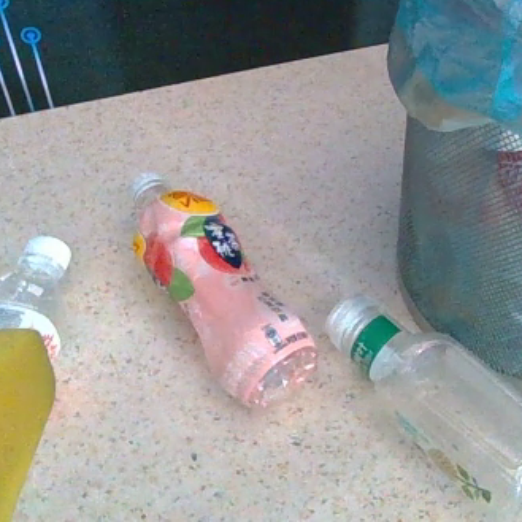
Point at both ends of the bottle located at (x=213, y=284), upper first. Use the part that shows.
(x=144, y=174) and (x=285, y=397)
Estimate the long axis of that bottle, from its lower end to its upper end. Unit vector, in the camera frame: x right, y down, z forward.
x=-0.51, y=-0.71, z=0.50
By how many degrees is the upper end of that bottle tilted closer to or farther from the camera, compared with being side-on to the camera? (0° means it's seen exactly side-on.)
farther from the camera by 32°
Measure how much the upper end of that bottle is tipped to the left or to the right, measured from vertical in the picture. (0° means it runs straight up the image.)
to the left by 32°
